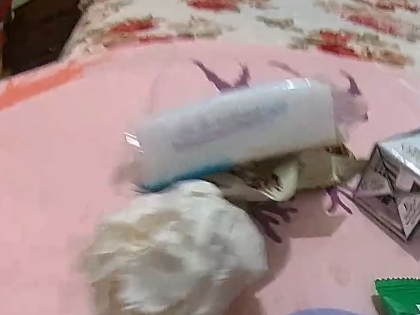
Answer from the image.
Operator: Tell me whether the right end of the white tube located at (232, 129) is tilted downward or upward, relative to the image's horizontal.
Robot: Up.
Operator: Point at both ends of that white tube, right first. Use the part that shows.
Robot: (338, 107) and (131, 165)
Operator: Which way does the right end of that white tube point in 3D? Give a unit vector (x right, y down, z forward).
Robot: [0.97, -0.25, 0.00]
